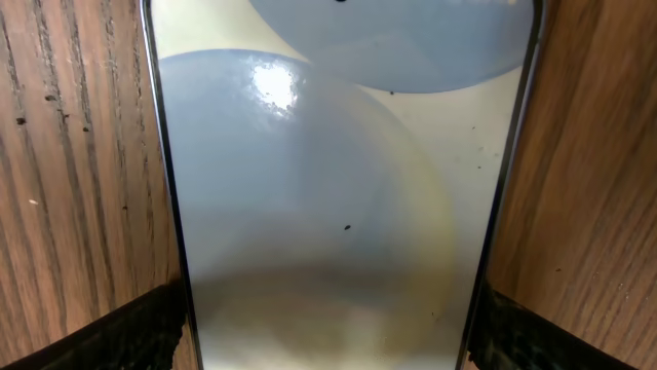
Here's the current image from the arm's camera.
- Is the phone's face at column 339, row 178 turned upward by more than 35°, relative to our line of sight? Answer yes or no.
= no
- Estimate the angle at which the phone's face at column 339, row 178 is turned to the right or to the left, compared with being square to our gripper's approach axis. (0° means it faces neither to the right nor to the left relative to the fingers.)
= 0°
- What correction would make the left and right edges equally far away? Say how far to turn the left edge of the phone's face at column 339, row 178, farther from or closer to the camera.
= turn it farther from the camera by 2°
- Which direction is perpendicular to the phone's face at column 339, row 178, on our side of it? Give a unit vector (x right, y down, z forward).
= [0.00, 0.35, -0.94]
